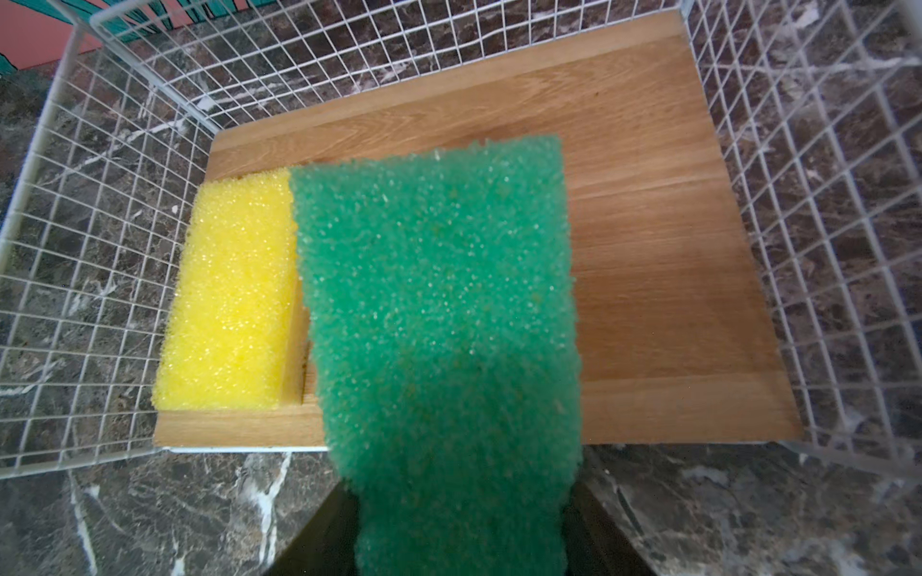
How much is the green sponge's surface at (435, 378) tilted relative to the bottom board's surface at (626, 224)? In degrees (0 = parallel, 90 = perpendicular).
20 degrees.
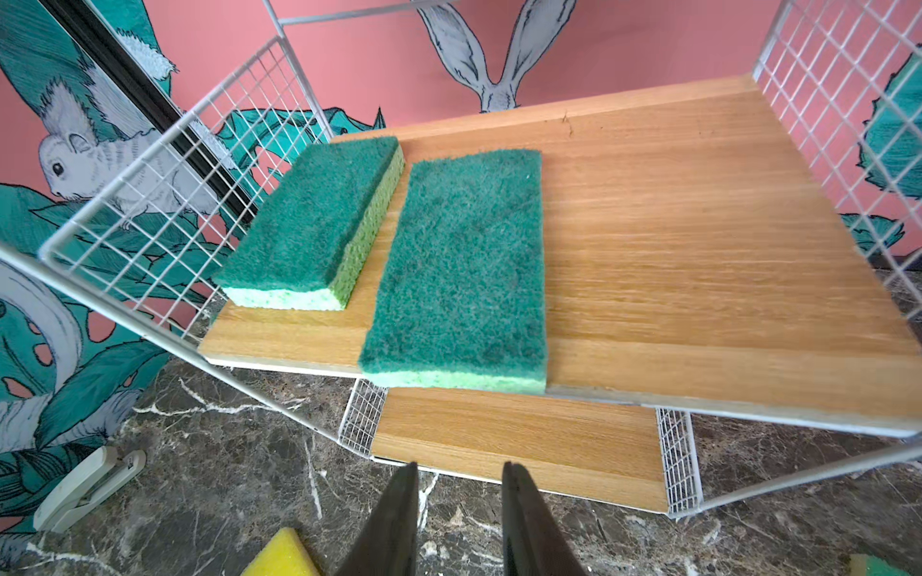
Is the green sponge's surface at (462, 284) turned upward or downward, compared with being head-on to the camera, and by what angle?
Up by 38 degrees.
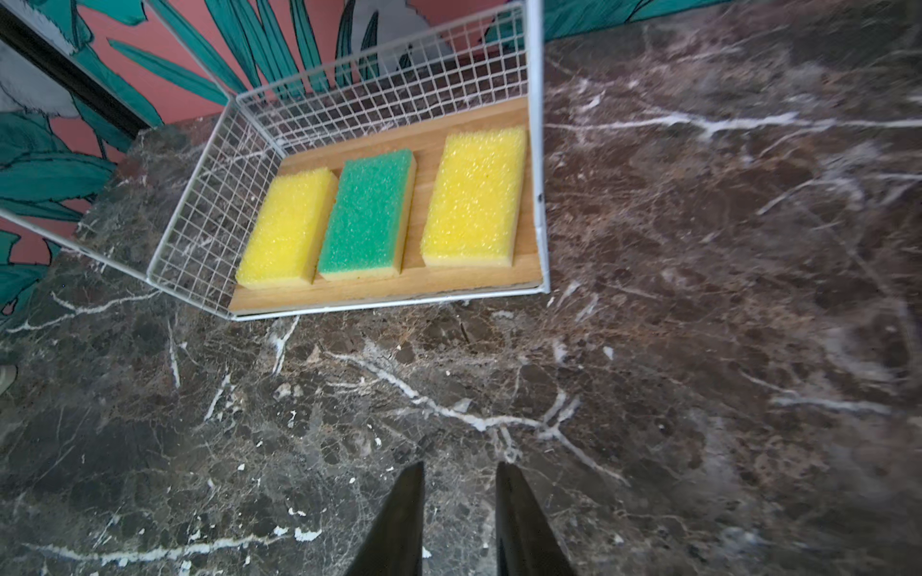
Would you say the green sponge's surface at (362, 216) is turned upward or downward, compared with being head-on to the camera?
Up.
